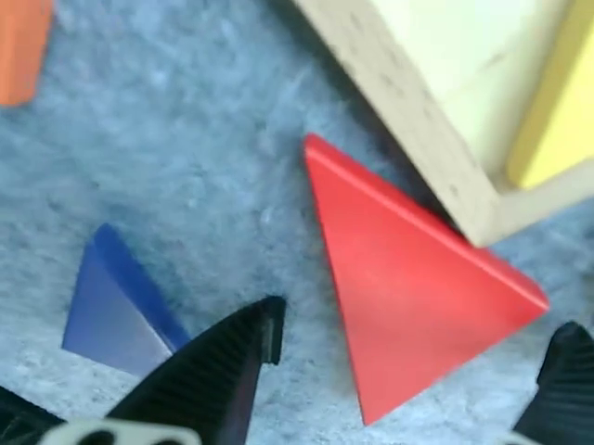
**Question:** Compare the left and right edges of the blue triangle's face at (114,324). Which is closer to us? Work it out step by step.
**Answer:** Normal (right, down, forward): [-0.08, 0.55, -0.83]
Result: Right.

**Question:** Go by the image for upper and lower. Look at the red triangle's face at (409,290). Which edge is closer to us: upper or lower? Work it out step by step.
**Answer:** Normal (right, down, forward): [-0.11, 0.58, -0.81]
Result: Upper.

